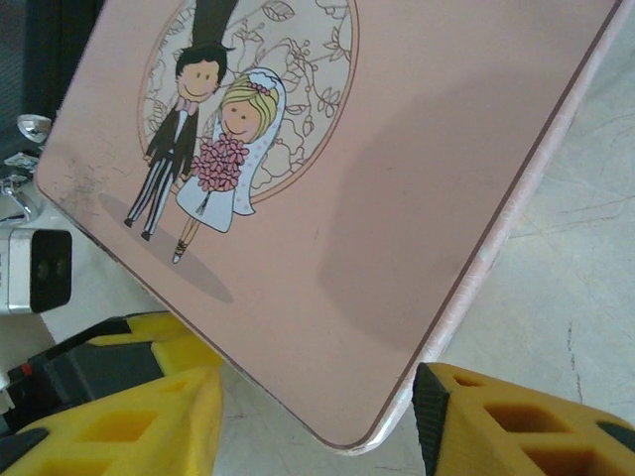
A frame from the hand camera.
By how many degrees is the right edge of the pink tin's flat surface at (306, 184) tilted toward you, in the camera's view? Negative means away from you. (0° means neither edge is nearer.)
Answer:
29
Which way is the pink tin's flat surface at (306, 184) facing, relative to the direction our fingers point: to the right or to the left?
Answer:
To the left.
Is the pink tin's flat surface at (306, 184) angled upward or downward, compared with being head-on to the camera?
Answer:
Upward.
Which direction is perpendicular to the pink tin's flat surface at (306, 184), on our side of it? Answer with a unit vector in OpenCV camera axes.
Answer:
(-0.44, -0.12, -0.89)
